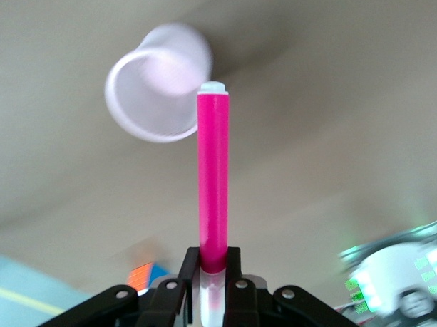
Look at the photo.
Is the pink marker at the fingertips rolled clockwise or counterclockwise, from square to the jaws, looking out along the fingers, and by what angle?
Clockwise by 2 degrees.

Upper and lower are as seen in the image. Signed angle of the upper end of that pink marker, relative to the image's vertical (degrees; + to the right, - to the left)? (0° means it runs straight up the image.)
0

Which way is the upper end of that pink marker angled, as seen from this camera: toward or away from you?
Toward me.

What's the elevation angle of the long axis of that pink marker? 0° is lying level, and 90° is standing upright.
22 degrees.

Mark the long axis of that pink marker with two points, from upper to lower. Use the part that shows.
(213, 81) and (213, 273)

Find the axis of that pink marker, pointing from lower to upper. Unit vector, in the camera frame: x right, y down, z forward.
x=0.00, y=-0.95, z=-0.32

